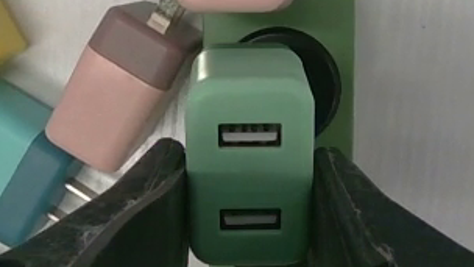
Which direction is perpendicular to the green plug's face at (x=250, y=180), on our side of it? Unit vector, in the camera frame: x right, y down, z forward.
(0.00, 0.26, -0.97)
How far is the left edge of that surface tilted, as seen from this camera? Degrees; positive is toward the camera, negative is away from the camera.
1
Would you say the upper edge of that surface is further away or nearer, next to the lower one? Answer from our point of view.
Nearer
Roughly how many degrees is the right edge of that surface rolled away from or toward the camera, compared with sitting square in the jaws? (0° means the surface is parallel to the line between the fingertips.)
Away by 2°
